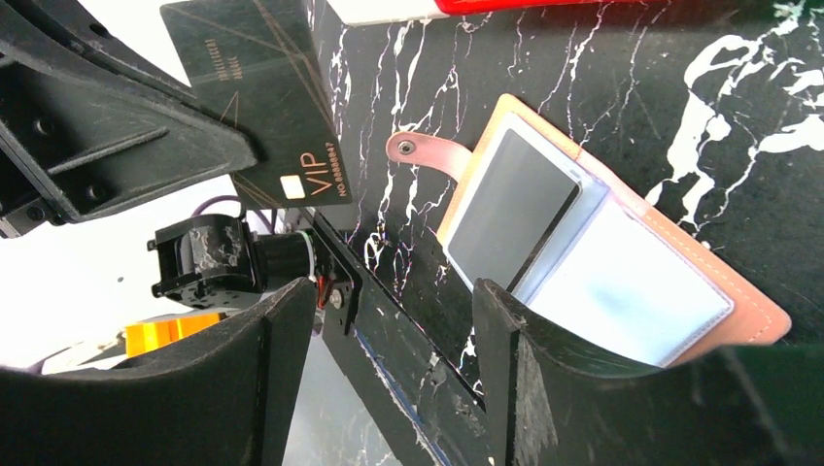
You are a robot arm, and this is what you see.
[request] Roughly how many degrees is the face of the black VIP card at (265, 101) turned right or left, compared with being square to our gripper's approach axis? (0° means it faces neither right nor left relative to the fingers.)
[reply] left by 7 deg
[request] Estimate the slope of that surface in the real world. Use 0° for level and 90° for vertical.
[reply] 54 deg
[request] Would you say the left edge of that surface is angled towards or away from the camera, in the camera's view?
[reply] away from the camera
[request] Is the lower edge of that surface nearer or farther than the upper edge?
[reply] farther
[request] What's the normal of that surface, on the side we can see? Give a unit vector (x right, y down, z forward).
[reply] (-0.11, 0.57, -0.82)
